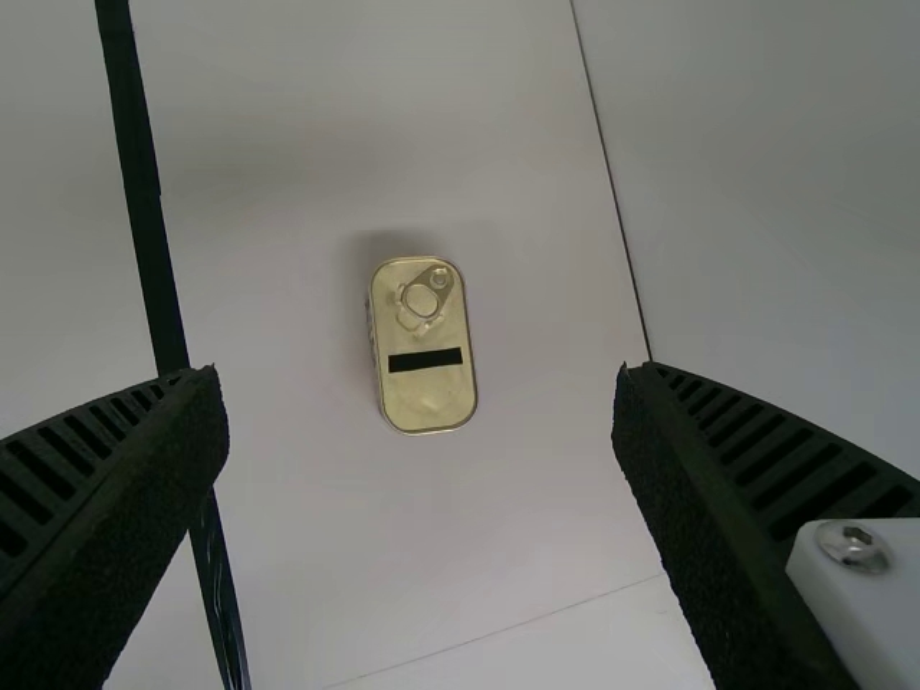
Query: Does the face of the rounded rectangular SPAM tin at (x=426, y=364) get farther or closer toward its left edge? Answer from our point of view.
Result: Closer
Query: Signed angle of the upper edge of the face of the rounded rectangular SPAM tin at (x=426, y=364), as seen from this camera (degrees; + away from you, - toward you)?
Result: 5
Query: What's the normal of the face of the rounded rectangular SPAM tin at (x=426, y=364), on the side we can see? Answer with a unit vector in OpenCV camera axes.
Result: (0.23, -0.12, -0.97)
